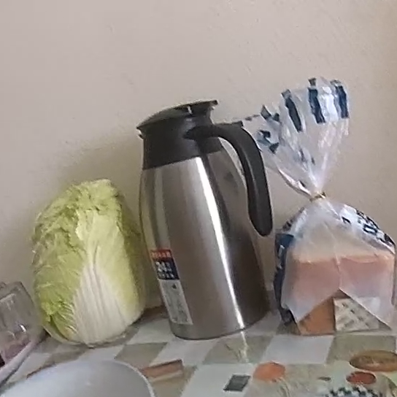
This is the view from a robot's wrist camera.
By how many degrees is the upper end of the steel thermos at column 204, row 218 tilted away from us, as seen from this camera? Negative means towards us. -6
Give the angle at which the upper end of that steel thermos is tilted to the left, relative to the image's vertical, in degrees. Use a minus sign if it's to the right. 8
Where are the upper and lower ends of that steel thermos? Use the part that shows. column 190, row 102 and column 223, row 336
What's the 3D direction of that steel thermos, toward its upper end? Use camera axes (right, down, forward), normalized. (-0.16, -0.99, -0.05)
